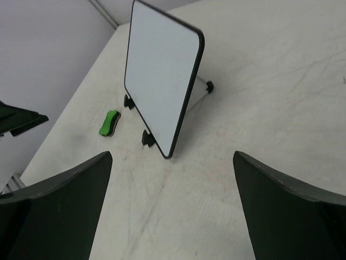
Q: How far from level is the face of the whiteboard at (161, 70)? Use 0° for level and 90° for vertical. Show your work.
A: Normal (right, down, forward): x=-0.88, y=0.08, z=-0.47
Up: x=-0.54, y=-0.47, z=-0.69
Result: 40 deg
